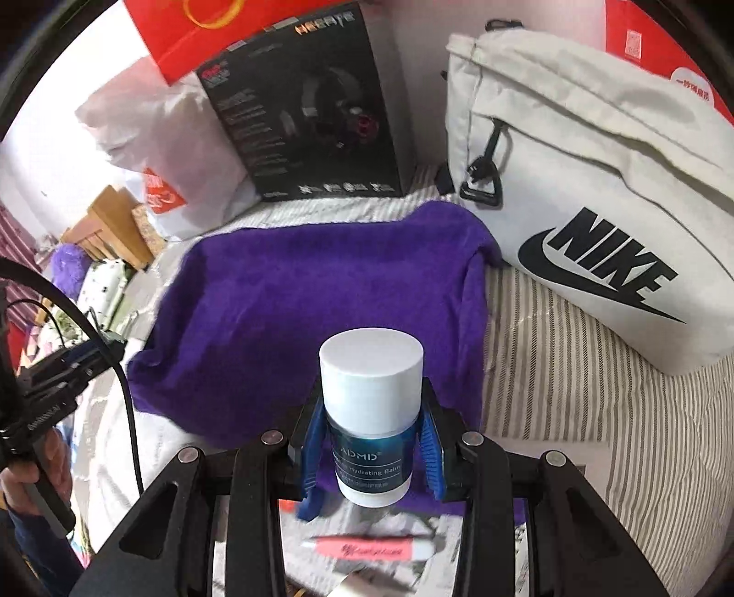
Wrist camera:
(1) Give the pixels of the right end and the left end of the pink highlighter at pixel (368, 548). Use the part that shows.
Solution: (434, 546) and (301, 542)
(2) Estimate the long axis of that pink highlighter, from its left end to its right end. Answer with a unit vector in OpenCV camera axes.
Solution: (0.97, -0.17, -0.18)
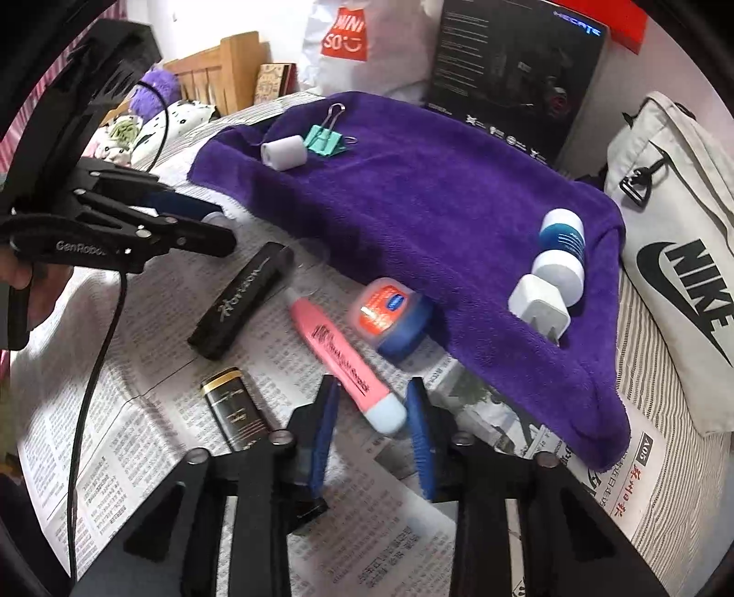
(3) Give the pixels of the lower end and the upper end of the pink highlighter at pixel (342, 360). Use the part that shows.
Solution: (400, 428) and (286, 290)
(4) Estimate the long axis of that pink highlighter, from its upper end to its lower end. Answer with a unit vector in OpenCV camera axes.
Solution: (0.62, 0.63, -0.47)
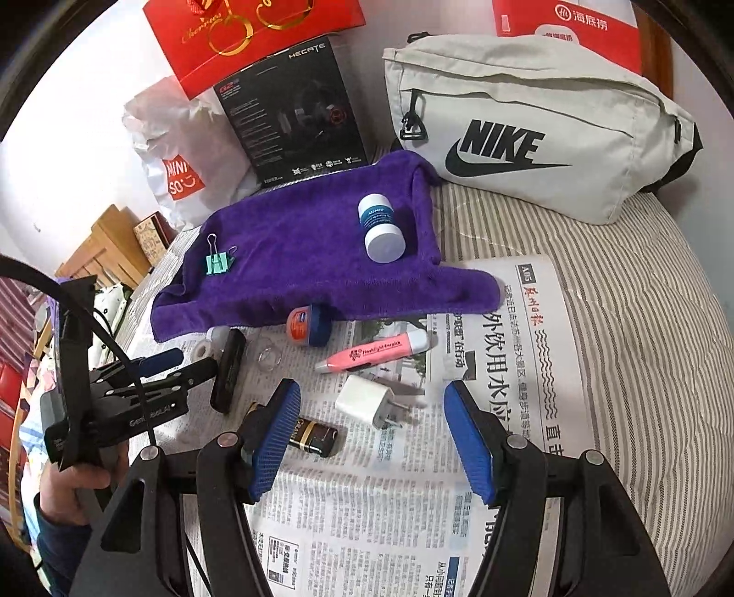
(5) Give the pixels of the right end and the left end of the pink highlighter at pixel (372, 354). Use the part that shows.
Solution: (429, 338) and (315, 368)
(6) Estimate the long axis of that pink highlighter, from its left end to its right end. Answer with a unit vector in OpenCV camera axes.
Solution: (0.95, -0.28, -0.12)
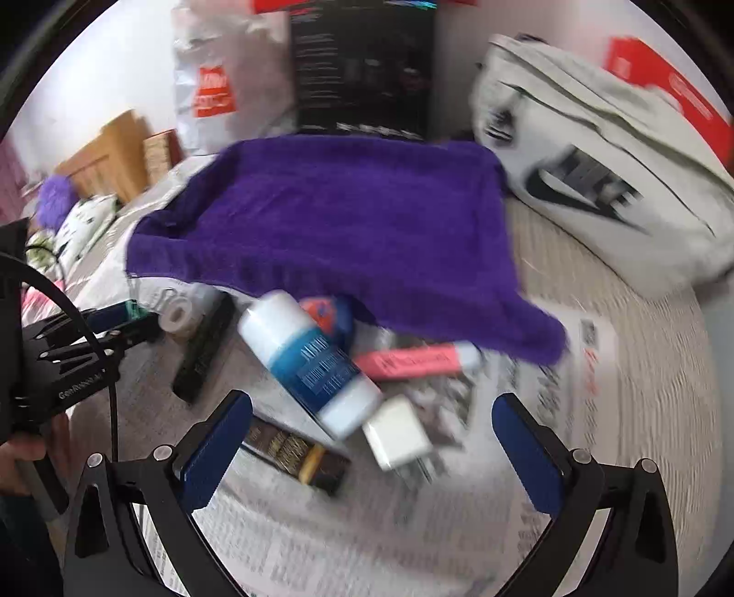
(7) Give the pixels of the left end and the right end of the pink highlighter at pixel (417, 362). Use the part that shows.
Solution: (354, 370) and (480, 353)
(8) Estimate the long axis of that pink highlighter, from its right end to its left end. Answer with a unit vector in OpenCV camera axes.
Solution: (-0.99, 0.10, -0.04)
